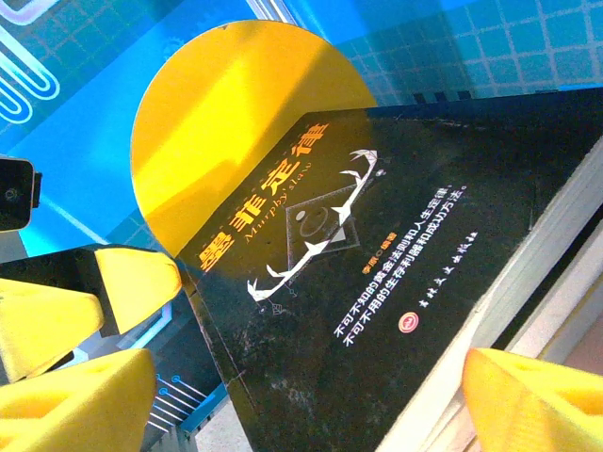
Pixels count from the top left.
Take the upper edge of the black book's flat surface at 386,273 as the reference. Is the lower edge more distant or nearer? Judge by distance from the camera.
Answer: Nearer
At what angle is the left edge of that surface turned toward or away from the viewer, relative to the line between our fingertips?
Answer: Away by 39 degrees
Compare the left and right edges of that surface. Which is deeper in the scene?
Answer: Left
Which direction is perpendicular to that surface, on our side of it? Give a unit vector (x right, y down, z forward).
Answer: (-0.65, -0.59, -0.48)
